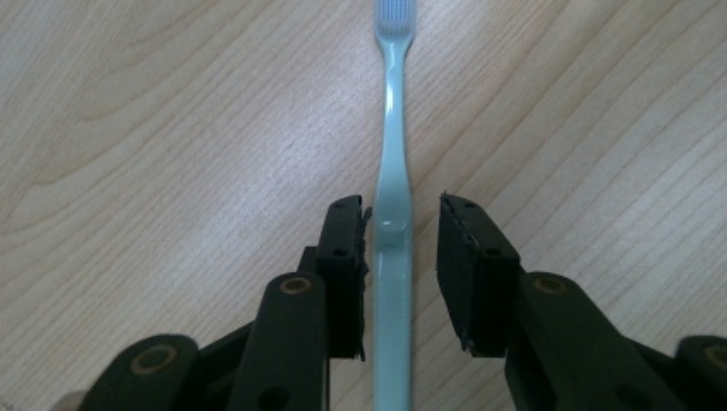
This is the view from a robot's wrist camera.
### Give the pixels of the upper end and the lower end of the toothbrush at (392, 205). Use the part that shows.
(395, 0) and (390, 410)

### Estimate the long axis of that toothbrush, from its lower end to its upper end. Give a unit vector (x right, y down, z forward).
x=0.00, y=-0.99, z=-0.12

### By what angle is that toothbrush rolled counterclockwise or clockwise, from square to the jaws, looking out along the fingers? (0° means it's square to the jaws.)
0 degrees

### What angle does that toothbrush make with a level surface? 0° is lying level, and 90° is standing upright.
2 degrees

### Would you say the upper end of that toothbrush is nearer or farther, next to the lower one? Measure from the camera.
nearer

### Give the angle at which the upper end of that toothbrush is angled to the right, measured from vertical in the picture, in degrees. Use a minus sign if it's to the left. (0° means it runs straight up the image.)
1

